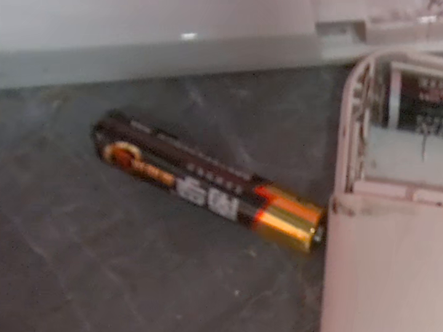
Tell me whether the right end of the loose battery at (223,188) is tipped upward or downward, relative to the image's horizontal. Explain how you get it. Ends: right (325,234); left (91,129)
Result: Downward
